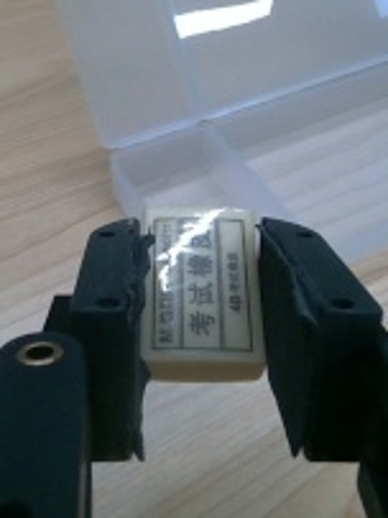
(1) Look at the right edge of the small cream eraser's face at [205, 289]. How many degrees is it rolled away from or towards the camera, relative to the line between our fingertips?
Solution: 1 degree towards
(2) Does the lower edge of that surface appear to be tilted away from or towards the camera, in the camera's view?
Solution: towards
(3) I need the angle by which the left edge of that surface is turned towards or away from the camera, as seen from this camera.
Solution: 5 degrees towards
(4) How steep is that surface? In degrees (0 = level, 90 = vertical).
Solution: 7 degrees
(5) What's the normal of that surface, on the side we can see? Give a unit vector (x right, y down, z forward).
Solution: [0.06, -0.50, -0.86]
